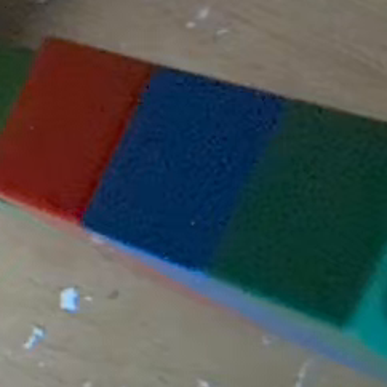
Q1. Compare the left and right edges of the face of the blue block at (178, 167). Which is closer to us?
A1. Right.

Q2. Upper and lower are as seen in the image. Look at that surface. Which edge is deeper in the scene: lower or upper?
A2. Upper.

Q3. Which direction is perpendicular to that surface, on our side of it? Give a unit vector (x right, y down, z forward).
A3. [-0.46, -0.27, -0.85]

